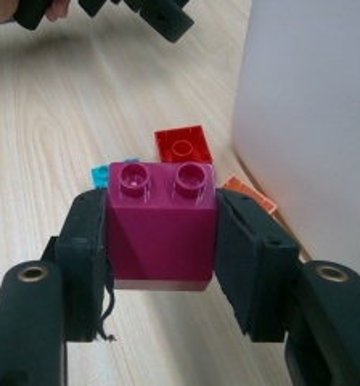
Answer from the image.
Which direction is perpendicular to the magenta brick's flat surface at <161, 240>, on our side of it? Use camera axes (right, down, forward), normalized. (0.08, 0.28, -0.96)
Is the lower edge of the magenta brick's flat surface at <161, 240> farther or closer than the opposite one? Farther
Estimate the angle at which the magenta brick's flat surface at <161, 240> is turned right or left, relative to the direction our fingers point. 4° left
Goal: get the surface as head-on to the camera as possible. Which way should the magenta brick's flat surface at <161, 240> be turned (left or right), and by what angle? Turn it 2° left
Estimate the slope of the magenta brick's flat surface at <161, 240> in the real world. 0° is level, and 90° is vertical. 50°
